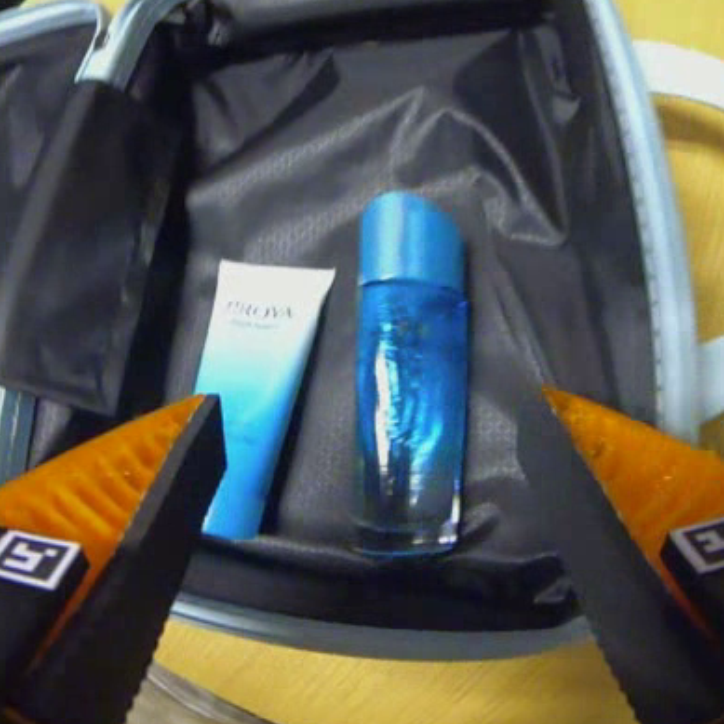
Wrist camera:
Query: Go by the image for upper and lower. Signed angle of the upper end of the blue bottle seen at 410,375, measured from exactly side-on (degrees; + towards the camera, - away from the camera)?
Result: -4
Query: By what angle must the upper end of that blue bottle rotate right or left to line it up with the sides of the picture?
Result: turn it left by 1°
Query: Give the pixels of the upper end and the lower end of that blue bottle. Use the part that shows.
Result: 410,192 and 406,556
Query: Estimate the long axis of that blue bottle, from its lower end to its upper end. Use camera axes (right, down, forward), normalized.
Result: x=0.02, y=-1.00, z=0.09
